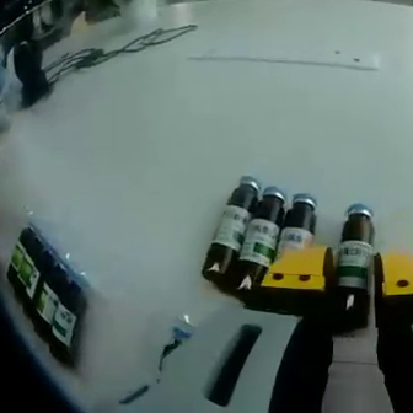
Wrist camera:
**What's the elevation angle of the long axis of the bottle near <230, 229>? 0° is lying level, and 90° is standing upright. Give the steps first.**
Ends: upper <252, 178>; lower <211, 281>
Axis, lower to upper (right, down, forward): [0.44, -0.79, 0.44]
Up: [-0.33, -0.59, -0.74]
Result: 0°

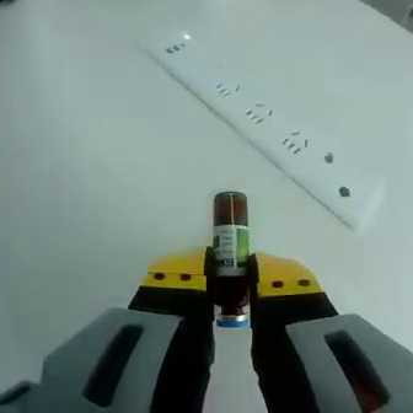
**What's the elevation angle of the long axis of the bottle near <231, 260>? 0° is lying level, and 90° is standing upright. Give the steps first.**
Ends: lower <232, 326>; upper <230, 192>
Axis, upper to lower (right, down, forward): [-0.04, 0.97, -0.25]
Up: [0.07, -0.38, -0.92]
Result: 8°

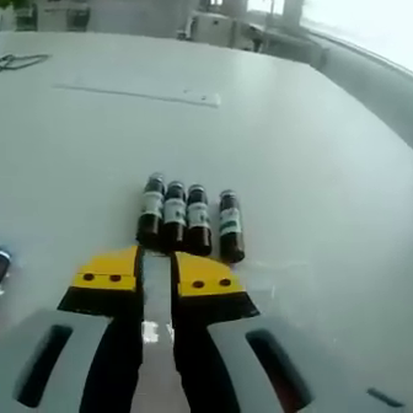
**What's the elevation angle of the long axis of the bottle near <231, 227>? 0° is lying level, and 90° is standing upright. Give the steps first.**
Ends: upper <228, 190>; lower <232, 263>
Axis, lower to upper (right, down, forward): [0.01, -0.74, 0.68]
Up: [0.19, -0.69, -0.69]
Result: 2°

